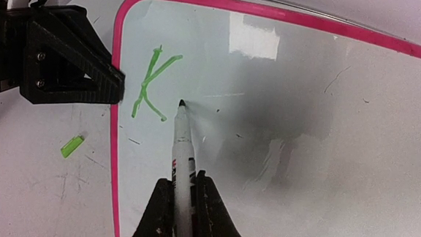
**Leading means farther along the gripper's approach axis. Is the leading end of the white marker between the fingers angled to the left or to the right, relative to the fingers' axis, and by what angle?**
To the left by 1°

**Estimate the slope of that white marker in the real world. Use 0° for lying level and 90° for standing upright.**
28°

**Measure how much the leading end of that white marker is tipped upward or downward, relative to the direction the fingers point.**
Downward by 6°

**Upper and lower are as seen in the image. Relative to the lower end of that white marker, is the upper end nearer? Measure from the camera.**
No

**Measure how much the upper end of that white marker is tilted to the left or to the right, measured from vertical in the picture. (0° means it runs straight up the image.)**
To the left by 1°

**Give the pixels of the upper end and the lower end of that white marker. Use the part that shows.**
[182, 100] and [185, 236]

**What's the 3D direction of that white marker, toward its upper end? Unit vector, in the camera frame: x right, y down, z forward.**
x=-0.11, y=-0.54, z=0.83

